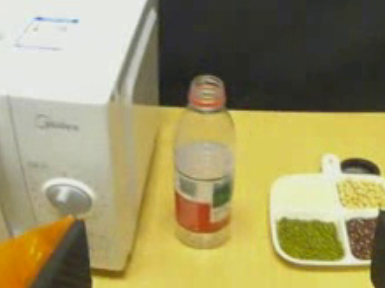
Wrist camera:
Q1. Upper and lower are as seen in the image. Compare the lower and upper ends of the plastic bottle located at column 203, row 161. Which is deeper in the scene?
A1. The lower end

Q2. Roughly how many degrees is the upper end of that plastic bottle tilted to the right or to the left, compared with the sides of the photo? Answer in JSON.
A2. {"direction": "right", "degrees": 2}

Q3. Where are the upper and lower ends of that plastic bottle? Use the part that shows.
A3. column 206, row 76 and column 201, row 246

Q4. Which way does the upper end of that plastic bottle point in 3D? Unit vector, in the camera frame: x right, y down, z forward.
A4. [0.02, -0.87, -0.50]

